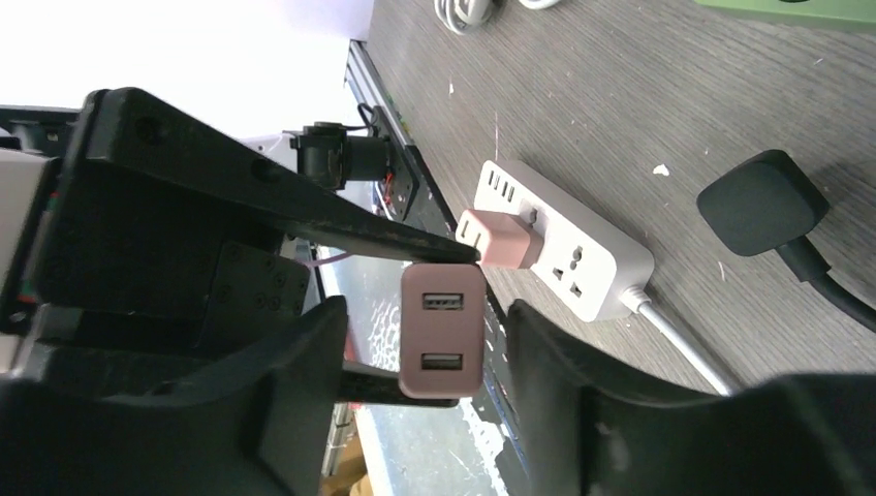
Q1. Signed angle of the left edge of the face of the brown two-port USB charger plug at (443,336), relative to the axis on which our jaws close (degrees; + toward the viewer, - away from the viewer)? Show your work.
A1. Normal (right, down, forward): [-0.02, -0.04, -1.00]
Line between the fingertips: [1.00, 0.00, 0.02]
Result: -2

